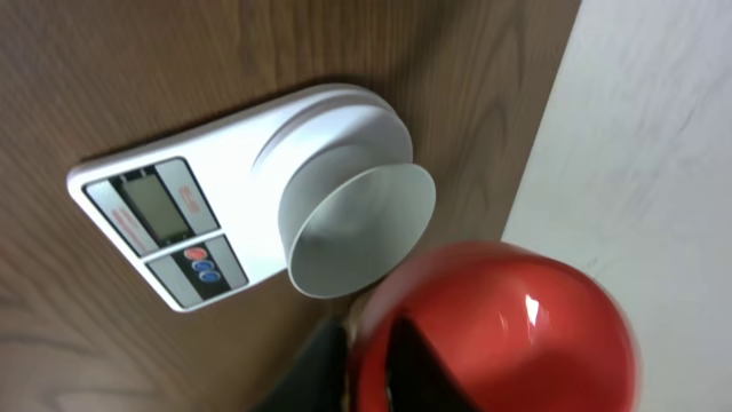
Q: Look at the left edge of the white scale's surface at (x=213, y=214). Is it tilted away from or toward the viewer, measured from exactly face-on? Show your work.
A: Normal (right, down, forward): (0.40, 0.67, -0.63)
Result: toward
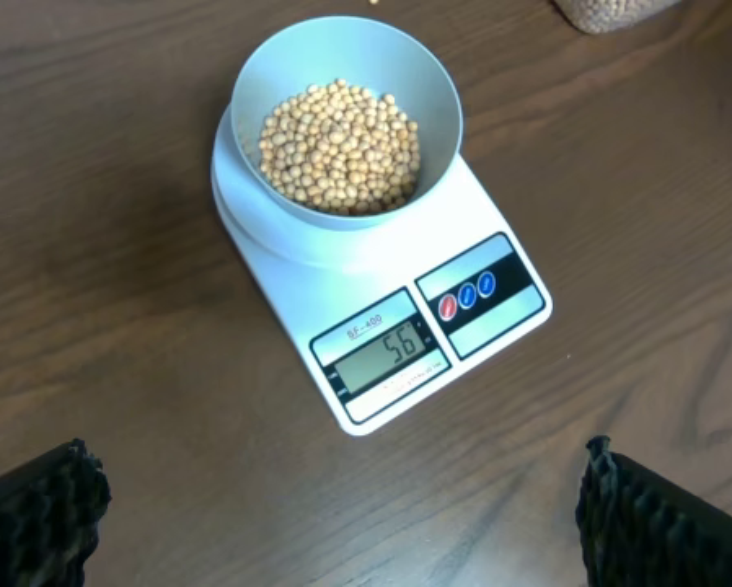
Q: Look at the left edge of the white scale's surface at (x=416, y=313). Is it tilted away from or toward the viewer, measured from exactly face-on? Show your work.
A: Normal (right, down, forward): (0.18, -0.17, -0.97)
Result: toward
